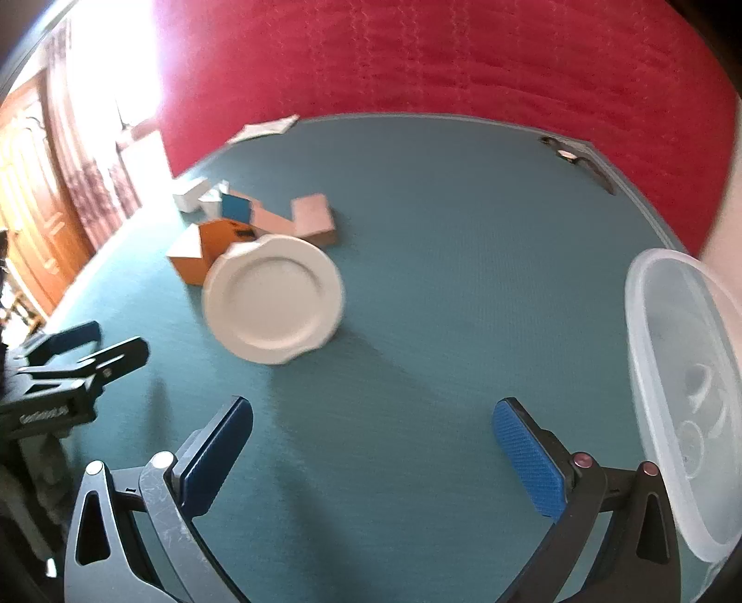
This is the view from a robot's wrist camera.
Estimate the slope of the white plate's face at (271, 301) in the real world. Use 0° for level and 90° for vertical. 63 degrees
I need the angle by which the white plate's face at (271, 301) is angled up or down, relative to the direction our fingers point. 6 degrees down
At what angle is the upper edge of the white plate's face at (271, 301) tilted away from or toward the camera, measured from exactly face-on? 18 degrees toward
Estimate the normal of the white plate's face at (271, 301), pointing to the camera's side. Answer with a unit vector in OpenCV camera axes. (0.28, 0.30, -0.91)
